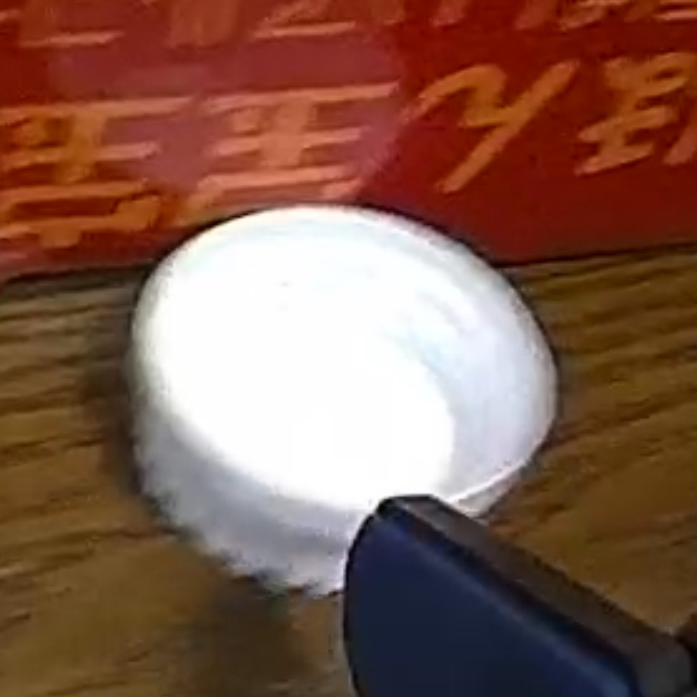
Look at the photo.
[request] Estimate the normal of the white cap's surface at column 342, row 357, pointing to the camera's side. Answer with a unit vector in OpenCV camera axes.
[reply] x=0.27, y=-0.60, z=-0.75
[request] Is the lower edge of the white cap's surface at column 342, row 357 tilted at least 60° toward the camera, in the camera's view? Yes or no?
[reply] no
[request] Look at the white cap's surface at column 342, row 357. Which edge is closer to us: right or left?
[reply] left
